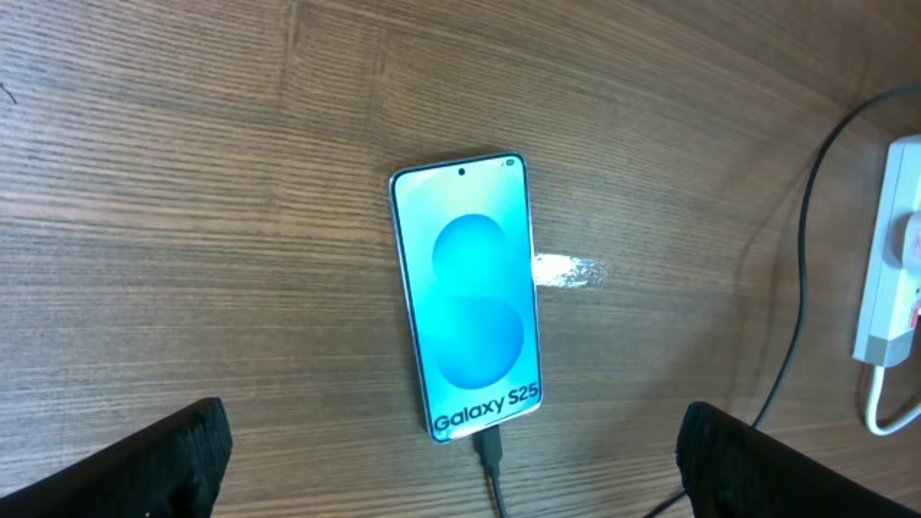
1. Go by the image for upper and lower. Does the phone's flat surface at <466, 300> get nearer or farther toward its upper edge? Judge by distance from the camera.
Nearer
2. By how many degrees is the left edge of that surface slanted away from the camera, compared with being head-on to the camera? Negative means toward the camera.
-25
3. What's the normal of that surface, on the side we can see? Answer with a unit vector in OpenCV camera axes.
[0.40, 0.20, -0.90]
